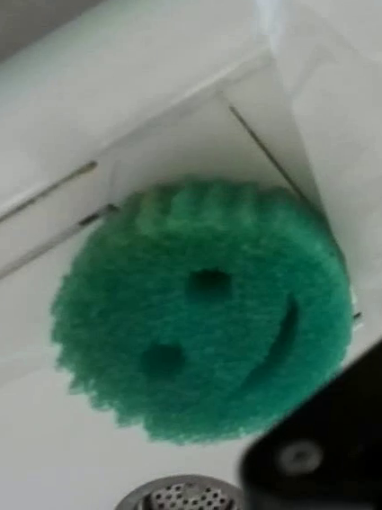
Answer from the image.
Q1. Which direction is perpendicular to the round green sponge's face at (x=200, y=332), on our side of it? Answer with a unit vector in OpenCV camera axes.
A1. (-0.15, 0.46, -0.87)

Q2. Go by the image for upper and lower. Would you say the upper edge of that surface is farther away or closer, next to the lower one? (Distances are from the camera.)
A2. Closer.

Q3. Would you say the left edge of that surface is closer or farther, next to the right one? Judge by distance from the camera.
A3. Farther.

